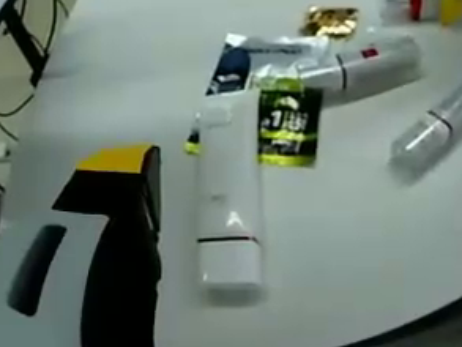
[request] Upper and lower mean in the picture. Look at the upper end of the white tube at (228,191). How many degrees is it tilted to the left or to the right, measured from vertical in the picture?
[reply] Left by 1 degree.
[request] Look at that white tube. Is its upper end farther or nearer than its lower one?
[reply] Farther.
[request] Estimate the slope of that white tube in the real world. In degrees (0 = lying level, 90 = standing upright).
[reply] 4 degrees.
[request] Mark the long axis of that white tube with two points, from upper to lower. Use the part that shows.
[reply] (230,88) and (232,290)
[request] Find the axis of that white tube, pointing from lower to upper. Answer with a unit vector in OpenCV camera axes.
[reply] x=0.02, y=-0.85, z=0.52
